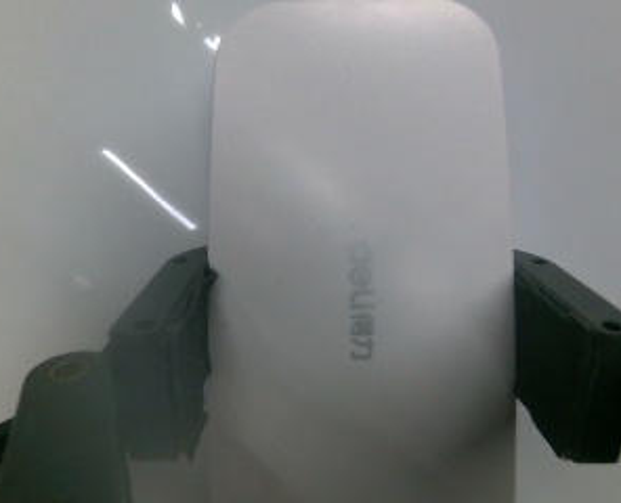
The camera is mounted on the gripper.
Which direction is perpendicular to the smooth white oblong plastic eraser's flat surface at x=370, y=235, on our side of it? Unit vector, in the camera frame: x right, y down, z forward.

x=-0.03, y=-0.07, z=-1.00

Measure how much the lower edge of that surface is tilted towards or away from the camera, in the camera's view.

6° towards the camera

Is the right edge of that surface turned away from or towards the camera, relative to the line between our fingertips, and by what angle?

2° towards the camera

